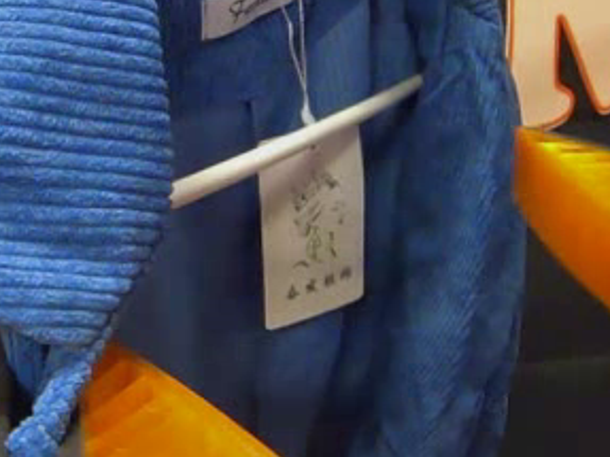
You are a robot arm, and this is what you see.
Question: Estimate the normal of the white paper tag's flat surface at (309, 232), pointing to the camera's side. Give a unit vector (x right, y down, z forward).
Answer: [0.63, 0.25, -0.74]

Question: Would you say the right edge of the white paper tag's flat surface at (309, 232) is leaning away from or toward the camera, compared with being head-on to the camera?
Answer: away

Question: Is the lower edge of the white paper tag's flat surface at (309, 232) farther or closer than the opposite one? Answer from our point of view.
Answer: farther

